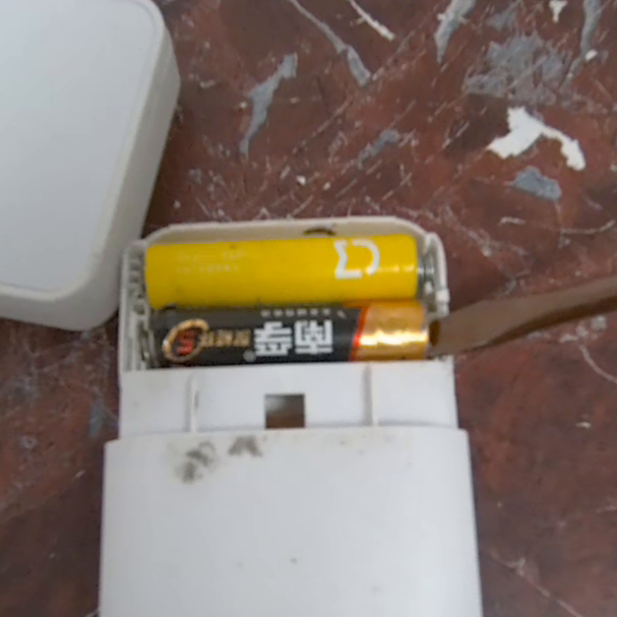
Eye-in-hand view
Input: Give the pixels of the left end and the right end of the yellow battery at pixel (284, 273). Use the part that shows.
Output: (144, 280) and (423, 267)
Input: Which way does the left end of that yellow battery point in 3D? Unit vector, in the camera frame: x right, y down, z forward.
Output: (-1.00, 0.04, 0.03)
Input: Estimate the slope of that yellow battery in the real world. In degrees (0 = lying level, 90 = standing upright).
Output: 1 deg
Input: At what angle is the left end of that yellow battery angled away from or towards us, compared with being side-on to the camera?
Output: 4 deg away
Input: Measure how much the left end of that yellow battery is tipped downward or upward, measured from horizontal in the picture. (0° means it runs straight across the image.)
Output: 3 deg down
